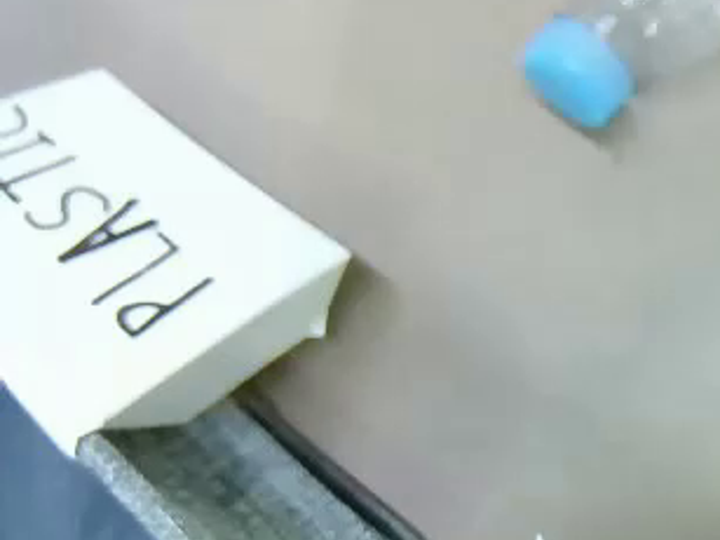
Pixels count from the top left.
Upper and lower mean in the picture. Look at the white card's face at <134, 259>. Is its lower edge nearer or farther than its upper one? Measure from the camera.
Nearer.
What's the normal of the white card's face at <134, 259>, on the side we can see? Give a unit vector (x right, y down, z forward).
[0.19, -0.75, -0.63]
